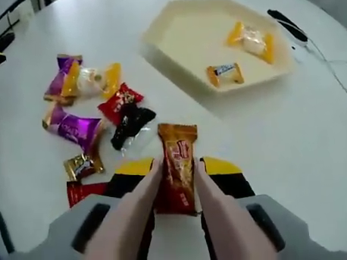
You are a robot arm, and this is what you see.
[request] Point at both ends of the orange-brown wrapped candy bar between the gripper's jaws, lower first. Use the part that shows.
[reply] (176, 214) and (179, 123)
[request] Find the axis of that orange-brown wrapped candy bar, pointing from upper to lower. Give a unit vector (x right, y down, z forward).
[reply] [-0.04, 0.92, -0.39]
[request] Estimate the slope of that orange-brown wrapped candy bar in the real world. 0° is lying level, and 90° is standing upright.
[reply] 2 deg
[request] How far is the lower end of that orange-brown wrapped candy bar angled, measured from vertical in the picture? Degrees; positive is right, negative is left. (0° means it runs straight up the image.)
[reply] -2
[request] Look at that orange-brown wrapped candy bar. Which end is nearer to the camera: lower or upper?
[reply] Lower
